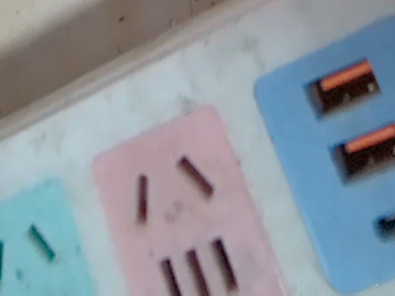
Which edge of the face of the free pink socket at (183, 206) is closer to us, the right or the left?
the right edge
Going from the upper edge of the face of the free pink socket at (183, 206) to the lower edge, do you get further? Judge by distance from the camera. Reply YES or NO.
YES
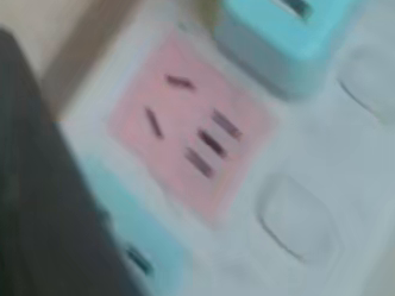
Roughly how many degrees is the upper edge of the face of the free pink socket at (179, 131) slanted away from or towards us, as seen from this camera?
away from us by 11°
